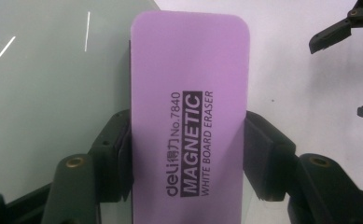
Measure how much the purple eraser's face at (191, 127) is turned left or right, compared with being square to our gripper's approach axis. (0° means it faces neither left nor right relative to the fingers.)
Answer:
6° right
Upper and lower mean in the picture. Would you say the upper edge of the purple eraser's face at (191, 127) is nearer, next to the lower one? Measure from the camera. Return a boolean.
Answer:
true
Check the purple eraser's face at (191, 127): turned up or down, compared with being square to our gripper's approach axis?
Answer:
up
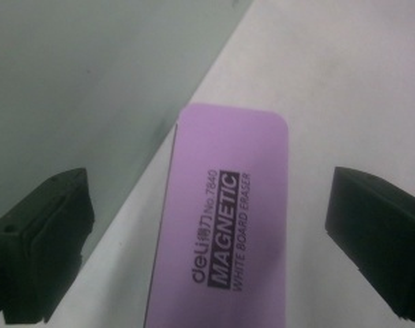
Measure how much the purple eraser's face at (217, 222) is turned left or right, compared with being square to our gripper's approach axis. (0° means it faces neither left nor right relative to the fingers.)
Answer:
0°
